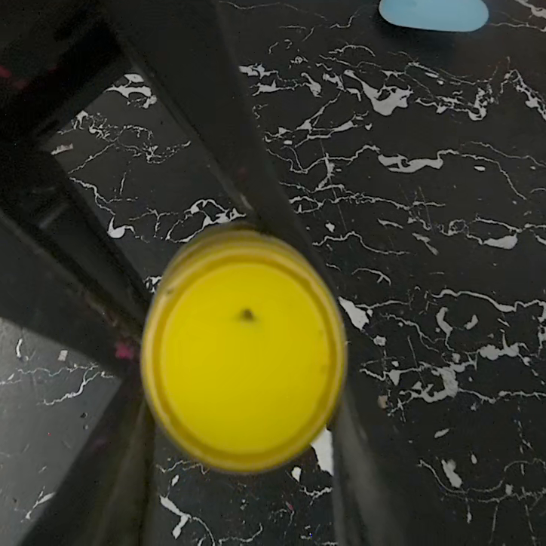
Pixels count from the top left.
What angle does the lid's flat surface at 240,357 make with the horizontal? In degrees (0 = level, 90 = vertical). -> 16 deg.
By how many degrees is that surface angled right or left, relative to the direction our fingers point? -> Right by 6 deg.
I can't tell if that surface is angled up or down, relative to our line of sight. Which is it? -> Down.
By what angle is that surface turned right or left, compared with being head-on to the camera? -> Right by 4 deg.
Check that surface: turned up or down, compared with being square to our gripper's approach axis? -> Up.
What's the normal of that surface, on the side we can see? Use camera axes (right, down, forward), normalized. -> [0.13, 0.12, -0.98]
